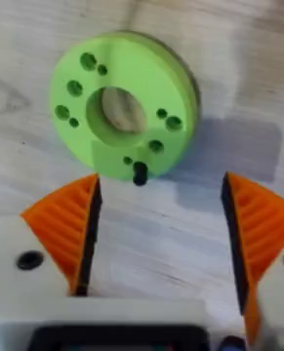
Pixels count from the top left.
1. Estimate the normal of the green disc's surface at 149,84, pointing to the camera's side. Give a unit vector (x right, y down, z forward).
[-0.30, 0.51, -0.80]
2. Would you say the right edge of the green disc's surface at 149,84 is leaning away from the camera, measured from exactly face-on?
no
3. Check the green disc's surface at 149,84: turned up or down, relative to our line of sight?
down
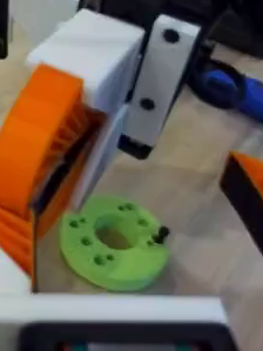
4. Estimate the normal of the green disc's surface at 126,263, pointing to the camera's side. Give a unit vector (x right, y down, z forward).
[0.28, -0.73, -0.63]
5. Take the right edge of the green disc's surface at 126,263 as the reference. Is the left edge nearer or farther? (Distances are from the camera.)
nearer
